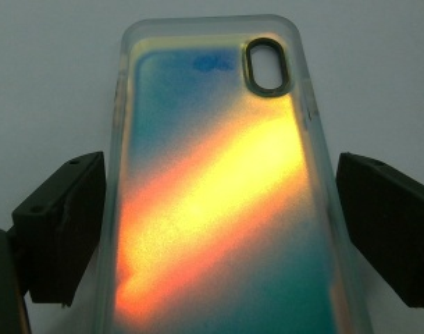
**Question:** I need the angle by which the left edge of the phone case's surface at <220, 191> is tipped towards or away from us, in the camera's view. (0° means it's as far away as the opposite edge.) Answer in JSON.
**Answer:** {"direction": "towards", "degrees": 5}

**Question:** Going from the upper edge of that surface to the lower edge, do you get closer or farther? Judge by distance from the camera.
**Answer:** Closer.

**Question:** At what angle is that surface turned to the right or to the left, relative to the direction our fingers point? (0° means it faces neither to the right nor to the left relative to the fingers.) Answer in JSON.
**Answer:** {"direction": "left", "degrees": 1}

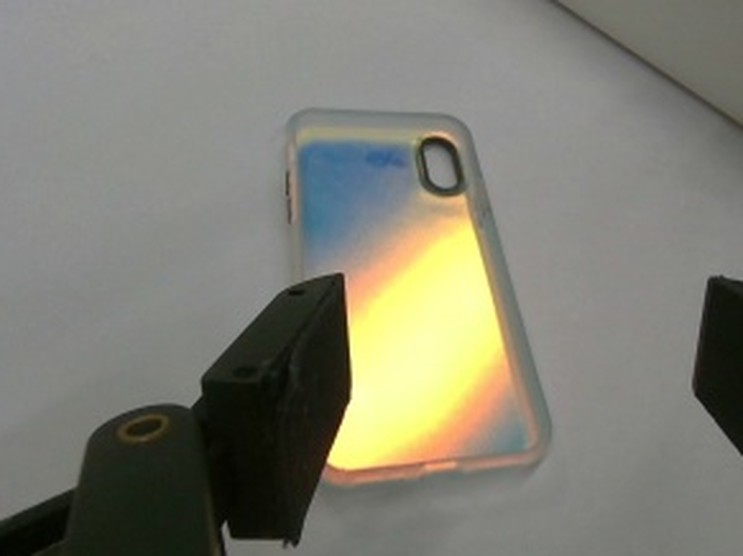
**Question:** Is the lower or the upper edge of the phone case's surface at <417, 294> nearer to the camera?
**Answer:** Lower.

